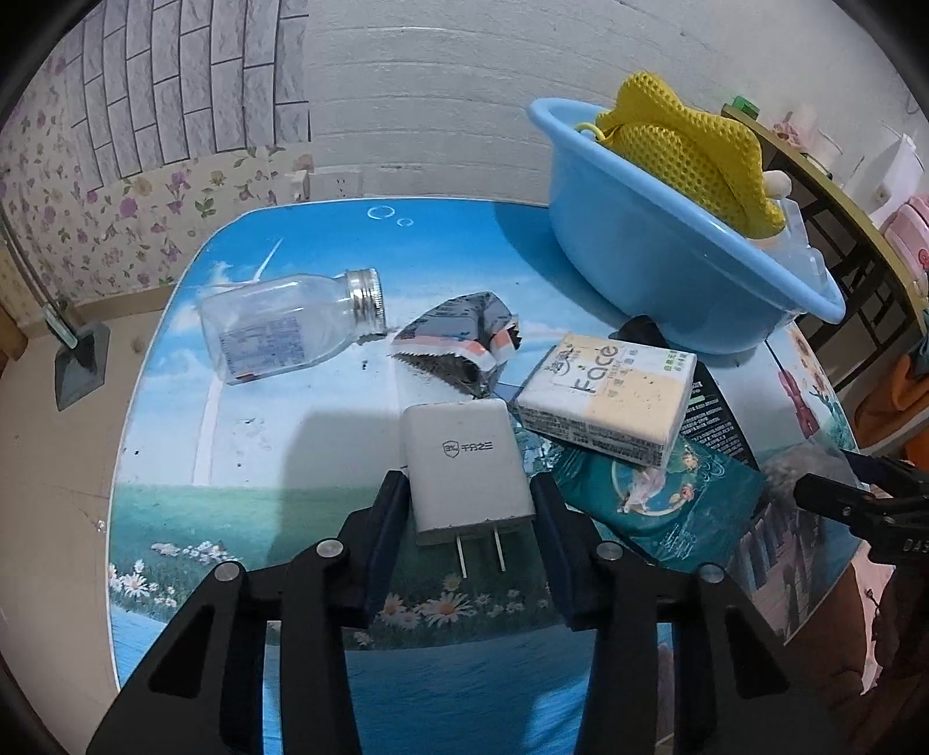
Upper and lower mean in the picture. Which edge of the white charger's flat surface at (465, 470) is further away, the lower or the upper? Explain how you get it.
Normal (right, down, forward): (0.10, -0.57, -0.81)
Result: Upper.
